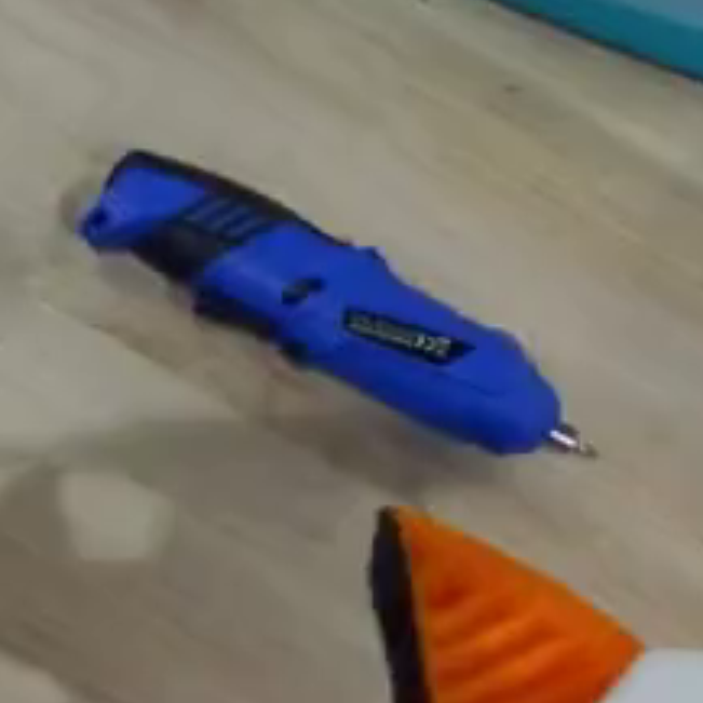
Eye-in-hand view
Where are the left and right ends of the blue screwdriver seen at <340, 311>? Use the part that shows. <104, 178> and <592, 453>
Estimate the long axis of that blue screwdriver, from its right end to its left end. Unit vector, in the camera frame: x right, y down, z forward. (-0.86, -0.50, -0.13)
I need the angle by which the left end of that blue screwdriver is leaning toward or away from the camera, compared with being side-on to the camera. 6 deg toward
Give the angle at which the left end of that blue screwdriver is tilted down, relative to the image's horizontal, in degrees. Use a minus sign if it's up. -29
